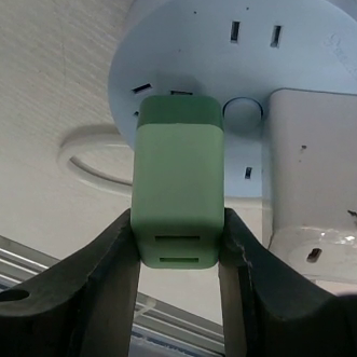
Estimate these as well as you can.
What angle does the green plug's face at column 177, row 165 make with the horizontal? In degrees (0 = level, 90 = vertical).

71°

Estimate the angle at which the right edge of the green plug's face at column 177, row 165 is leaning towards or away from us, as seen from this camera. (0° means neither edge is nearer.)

towards by 4°

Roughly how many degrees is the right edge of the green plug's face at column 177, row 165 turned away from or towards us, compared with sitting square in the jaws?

towards by 2°

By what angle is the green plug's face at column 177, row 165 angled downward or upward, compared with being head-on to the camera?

up by 22°

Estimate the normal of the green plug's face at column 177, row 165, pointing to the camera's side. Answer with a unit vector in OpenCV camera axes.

(-0.07, -0.35, -0.93)

